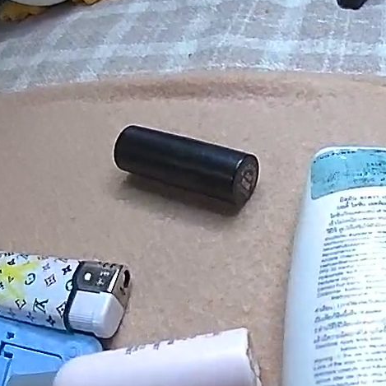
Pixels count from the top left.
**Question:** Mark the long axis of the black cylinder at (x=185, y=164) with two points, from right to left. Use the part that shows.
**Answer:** (x=256, y=185) and (x=115, y=143)

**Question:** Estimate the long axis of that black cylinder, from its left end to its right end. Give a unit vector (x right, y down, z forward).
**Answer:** [0.81, 0.27, -0.52]

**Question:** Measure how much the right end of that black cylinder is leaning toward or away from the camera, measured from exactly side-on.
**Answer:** 34 degrees toward

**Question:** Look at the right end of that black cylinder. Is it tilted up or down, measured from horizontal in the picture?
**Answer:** Down

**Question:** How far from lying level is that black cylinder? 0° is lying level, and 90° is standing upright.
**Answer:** 2 degrees

